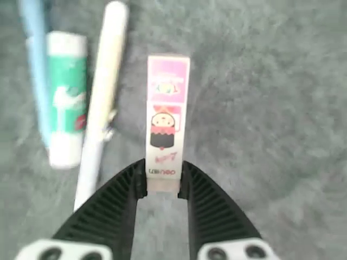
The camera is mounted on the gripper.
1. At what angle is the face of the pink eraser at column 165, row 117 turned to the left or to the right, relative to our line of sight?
Left by 4 degrees.
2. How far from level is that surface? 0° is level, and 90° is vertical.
4 degrees.
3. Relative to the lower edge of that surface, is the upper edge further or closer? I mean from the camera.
Closer.
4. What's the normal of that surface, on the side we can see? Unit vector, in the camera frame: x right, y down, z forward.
(-0.03, 0.30, -0.95)
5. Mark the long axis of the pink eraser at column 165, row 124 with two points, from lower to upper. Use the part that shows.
column 162, row 191 and column 168, row 55
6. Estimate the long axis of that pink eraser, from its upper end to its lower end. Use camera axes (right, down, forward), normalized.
(-0.05, 0.95, 0.31)
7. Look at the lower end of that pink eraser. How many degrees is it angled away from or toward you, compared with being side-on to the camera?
Away by 18 degrees.
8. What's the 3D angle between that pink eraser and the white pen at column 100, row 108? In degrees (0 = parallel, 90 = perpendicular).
11 degrees.
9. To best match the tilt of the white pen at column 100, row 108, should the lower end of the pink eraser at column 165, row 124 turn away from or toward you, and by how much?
Turn it toward me by 1 degree.
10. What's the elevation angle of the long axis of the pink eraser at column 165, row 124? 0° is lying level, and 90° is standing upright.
3 degrees.
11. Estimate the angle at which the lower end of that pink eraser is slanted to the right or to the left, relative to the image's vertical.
Left by 3 degrees.
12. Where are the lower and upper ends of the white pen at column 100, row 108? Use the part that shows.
column 82, row 212 and column 119, row 1
